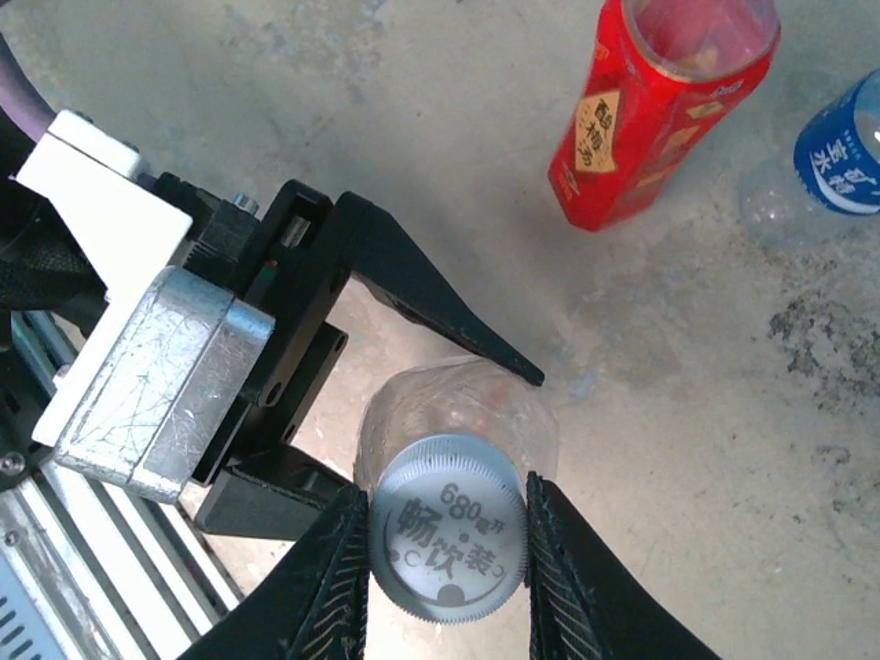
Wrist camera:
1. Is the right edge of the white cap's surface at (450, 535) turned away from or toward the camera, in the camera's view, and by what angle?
Away by 3°.
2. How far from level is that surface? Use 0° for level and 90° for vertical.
6°.
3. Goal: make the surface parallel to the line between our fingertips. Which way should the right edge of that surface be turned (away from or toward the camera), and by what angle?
Turn it toward the camera by 3°.
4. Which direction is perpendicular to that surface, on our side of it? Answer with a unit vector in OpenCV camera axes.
[0.03, -0.07, -1.00]
